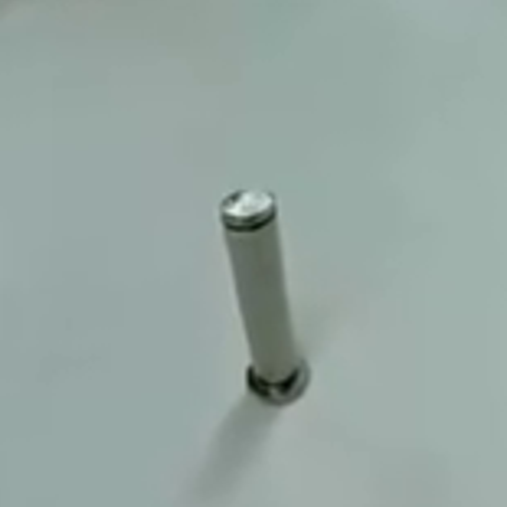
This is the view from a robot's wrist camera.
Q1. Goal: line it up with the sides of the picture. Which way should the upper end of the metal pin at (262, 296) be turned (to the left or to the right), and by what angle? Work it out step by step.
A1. Ends: upper (247, 189); lower (282, 403)
Result: Turn it 9 degrees to the right

